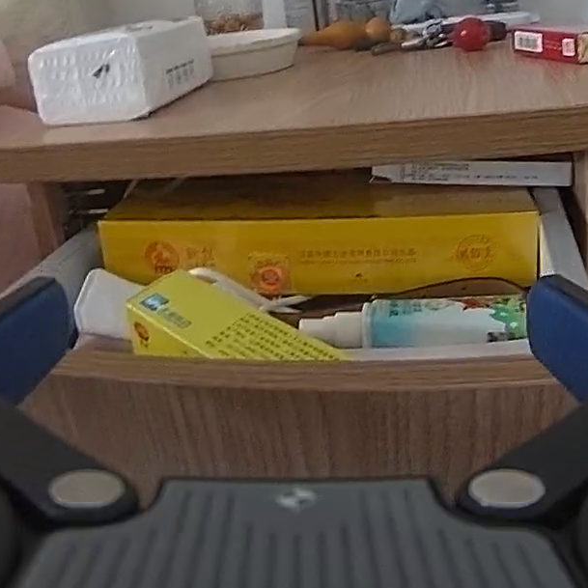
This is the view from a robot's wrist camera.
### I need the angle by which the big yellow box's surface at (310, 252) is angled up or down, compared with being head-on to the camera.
17 degrees down

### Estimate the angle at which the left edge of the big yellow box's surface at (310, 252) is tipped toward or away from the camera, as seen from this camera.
7 degrees away

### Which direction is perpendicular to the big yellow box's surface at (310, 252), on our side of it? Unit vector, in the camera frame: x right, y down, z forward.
x=-0.14, y=0.34, z=-0.93

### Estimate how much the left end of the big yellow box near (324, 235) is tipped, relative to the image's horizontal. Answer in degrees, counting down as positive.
-1

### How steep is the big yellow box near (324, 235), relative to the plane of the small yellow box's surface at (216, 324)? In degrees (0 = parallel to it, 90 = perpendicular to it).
2 degrees

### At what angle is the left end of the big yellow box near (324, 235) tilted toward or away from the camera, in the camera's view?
7 degrees away

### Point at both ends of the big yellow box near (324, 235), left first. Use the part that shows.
(96, 227) and (550, 235)

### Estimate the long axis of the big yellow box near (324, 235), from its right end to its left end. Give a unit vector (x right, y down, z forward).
x=-0.99, y=-0.03, z=0.15

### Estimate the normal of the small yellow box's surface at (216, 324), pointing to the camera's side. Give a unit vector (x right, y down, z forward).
x=-0.03, y=-0.81, z=-0.59

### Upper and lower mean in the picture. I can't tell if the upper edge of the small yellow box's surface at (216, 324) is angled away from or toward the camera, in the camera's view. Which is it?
away

